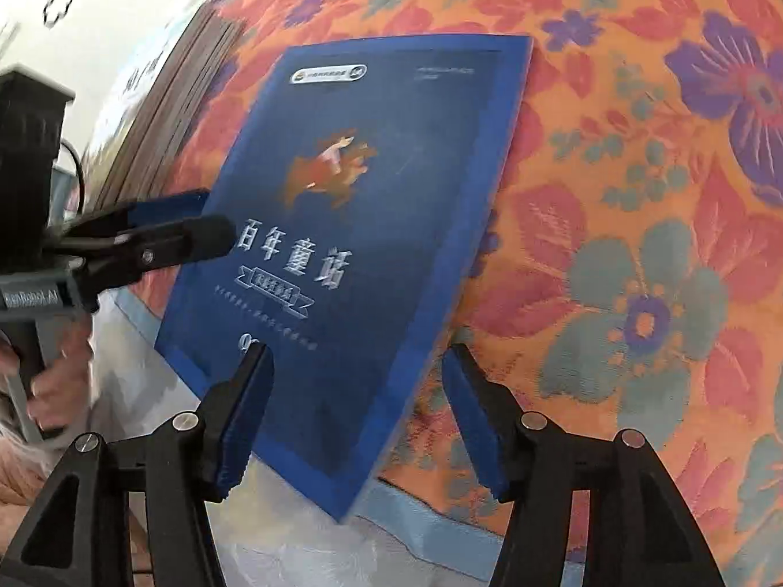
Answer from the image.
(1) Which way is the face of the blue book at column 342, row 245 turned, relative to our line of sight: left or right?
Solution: Left.
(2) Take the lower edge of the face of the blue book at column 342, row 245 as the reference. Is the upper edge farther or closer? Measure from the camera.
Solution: Farther.
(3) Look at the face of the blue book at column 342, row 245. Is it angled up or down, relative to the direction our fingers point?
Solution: Up.
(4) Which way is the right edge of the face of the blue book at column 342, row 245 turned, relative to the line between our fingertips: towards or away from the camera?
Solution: Towards.
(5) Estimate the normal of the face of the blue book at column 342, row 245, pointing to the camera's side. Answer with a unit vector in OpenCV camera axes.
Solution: x=-0.37, y=-0.18, z=-0.91
